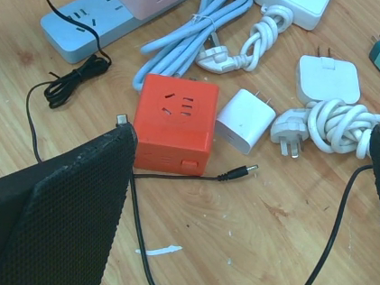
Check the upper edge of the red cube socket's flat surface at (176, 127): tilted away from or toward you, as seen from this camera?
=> away
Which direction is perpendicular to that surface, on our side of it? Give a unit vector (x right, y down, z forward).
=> (0.08, -0.38, -0.92)
